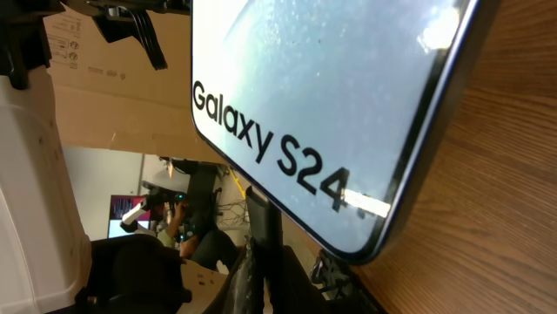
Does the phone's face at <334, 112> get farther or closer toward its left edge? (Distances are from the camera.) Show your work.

Normal (right, down, forward): [-0.76, 0.15, -0.64]
Result: farther

